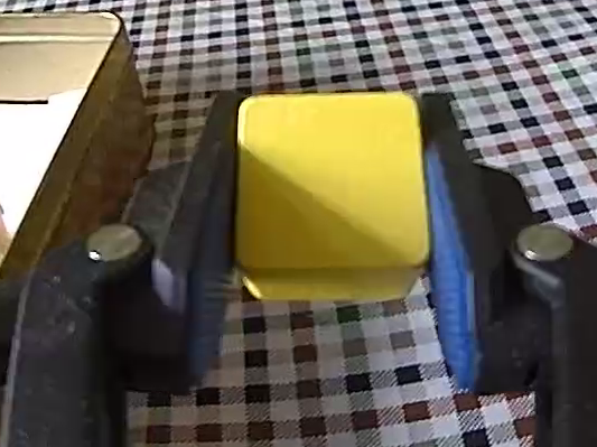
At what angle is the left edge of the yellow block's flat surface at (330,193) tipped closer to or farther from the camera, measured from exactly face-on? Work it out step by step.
Normal (right, down, forward): x=-0.11, y=-0.21, z=-0.97
Result: 4 deg farther
